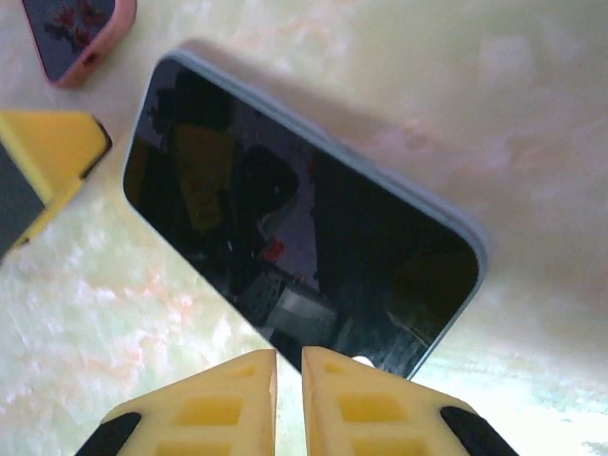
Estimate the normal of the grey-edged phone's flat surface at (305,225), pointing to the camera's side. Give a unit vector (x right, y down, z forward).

[-0.48, 0.13, -0.87]

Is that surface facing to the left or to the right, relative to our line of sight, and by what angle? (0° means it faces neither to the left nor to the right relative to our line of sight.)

left by 29°

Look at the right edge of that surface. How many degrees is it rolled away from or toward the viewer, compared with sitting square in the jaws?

toward by 31°

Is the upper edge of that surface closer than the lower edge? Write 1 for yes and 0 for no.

1

